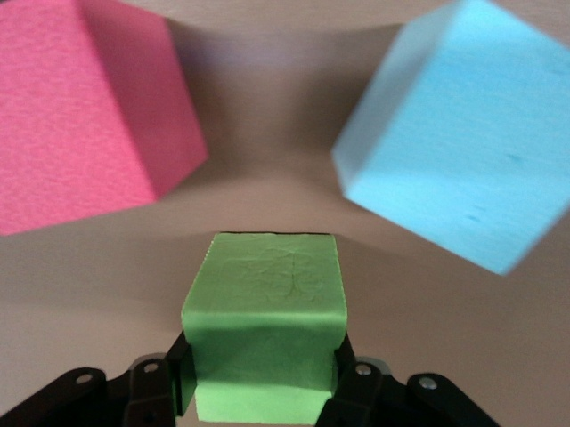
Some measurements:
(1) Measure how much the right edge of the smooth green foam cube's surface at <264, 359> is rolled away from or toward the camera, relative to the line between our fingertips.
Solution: 1 deg toward.
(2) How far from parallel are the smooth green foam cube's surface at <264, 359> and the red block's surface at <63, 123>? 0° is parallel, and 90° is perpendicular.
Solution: 2 deg.
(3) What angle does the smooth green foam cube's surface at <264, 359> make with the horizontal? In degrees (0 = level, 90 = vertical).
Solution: 2 deg.
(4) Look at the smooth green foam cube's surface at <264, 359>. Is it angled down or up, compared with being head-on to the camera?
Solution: Down.
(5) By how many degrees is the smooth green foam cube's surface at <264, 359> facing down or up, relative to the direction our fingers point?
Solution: 18 deg down.
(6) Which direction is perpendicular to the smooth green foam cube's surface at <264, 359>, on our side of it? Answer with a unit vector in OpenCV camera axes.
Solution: (-0.03, 0.38, -0.92)
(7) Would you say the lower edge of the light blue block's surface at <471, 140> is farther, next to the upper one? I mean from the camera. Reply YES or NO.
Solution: YES
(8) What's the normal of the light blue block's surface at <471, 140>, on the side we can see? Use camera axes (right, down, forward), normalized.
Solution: (-0.07, 0.39, -0.92)
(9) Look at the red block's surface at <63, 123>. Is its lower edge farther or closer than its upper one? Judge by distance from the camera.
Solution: Farther.
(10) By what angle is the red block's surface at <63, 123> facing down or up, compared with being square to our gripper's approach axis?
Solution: 19 deg down.
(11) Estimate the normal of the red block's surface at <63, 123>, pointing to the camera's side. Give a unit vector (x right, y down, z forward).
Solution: (-0.06, 0.39, -0.92)
